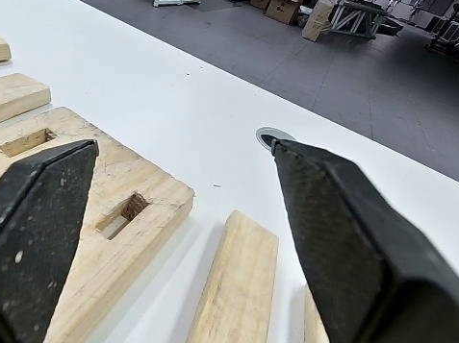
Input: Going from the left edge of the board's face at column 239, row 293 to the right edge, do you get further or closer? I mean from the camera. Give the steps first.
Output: Normal (right, down, forward): (0.31, -0.71, -0.63)
Result: Further
